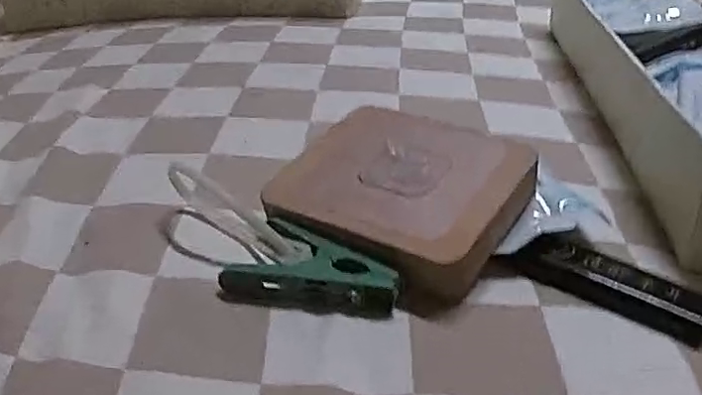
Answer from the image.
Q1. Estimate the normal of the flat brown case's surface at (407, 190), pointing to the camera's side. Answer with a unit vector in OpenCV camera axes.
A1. [-0.14, -0.76, -0.63]

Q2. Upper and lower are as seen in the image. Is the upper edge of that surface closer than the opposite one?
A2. No.

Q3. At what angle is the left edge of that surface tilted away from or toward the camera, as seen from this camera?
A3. 6° away from the camera.

